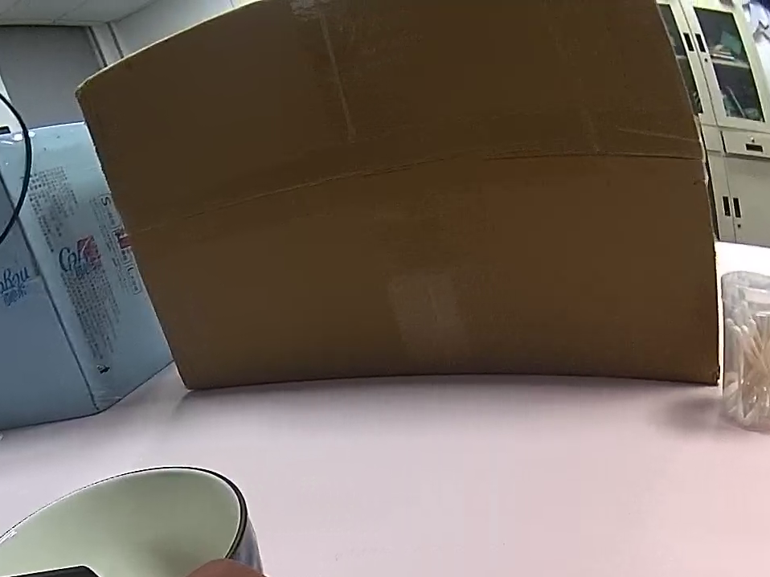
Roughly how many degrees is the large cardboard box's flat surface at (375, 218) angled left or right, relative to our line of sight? 16° left
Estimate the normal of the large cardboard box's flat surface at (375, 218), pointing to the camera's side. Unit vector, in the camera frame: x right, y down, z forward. [-0.27, 0.25, -0.93]
